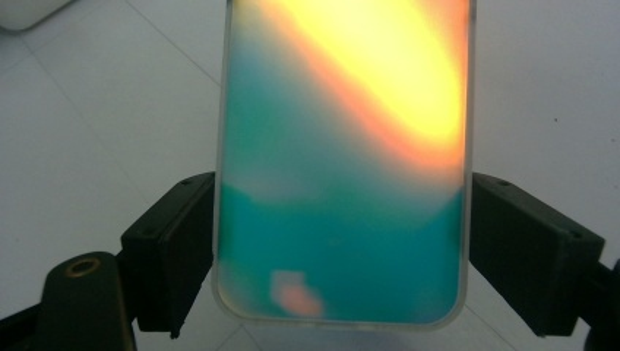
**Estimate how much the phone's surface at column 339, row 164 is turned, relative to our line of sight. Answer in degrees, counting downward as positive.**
-2

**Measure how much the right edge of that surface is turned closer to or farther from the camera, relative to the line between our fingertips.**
closer to the camera by 4°

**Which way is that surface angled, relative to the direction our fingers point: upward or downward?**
upward

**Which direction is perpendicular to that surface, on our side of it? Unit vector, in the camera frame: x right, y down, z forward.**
[-0.06, 0.00, -1.00]

